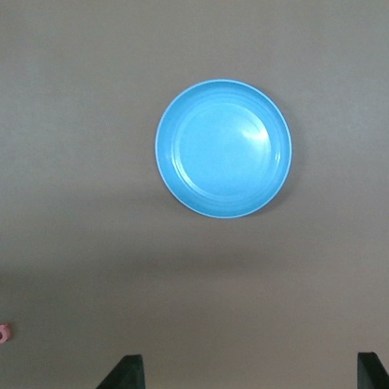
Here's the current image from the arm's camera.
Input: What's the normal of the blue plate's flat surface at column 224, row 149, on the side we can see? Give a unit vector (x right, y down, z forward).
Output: [-0.23, 0.11, -0.97]
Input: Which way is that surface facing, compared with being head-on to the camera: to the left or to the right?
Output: left
